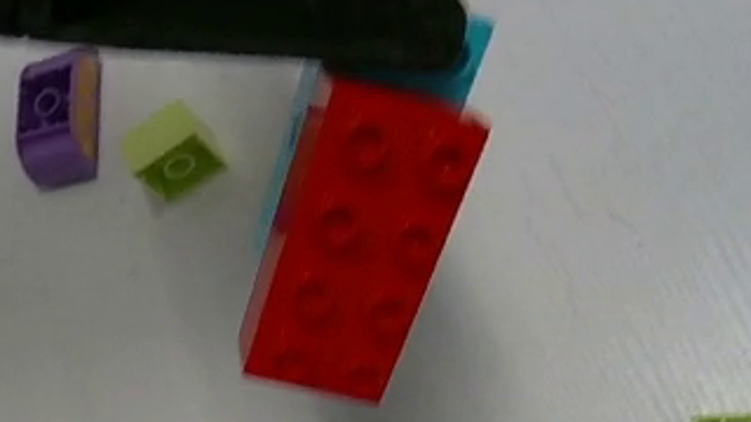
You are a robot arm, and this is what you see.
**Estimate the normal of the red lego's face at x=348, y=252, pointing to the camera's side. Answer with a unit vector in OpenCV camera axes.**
[0.20, 0.28, -0.94]

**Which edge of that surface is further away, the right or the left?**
the right edge

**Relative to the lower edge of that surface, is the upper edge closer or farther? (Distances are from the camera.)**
closer

